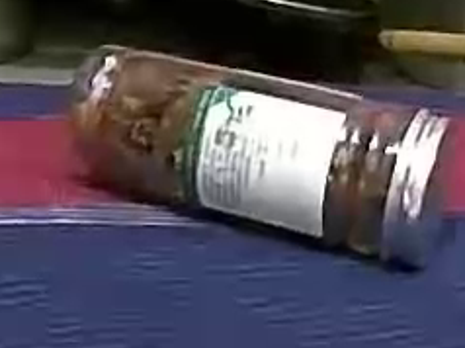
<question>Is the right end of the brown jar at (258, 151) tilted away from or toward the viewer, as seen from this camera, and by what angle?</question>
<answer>toward by 21°</answer>
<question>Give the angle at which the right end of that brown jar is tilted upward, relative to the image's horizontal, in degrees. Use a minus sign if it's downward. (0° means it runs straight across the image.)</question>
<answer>-14</answer>
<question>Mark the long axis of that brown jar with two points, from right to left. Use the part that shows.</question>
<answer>(444, 200) and (69, 105)</answer>
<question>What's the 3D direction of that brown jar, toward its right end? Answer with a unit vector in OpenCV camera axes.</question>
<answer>x=0.90, y=0.23, z=-0.37</answer>
